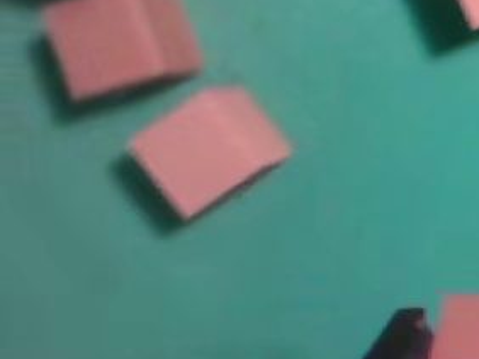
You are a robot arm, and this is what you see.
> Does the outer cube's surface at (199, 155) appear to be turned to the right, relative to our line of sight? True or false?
false
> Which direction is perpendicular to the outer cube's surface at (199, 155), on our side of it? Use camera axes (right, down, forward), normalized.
x=-0.37, y=0.15, z=-0.92
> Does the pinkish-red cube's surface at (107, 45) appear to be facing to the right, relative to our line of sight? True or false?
false
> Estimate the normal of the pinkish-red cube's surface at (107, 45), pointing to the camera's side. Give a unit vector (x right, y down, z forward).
x=-0.38, y=0.13, z=-0.92
